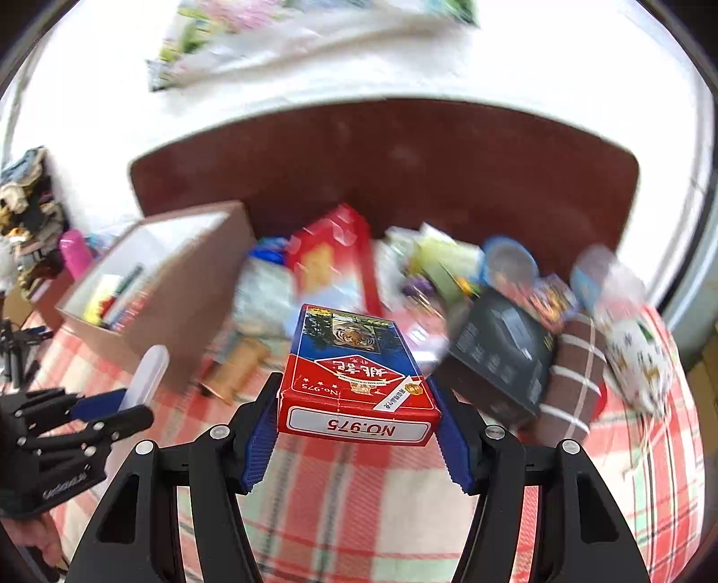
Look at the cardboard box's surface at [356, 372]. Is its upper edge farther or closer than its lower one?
farther
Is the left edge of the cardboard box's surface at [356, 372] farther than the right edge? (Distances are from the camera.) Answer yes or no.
no
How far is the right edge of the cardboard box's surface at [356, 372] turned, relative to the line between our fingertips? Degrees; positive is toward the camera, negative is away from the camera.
-11
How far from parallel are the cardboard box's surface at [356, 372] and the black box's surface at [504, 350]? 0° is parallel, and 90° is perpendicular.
35°
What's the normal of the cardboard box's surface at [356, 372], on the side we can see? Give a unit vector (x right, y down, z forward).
[0.20, -0.93, -0.32]
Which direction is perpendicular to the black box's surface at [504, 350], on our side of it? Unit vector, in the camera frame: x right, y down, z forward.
[0.10, -0.59, -0.80]
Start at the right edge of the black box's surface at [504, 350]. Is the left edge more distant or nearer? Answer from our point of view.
nearer
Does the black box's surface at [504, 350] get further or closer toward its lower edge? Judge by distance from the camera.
closer
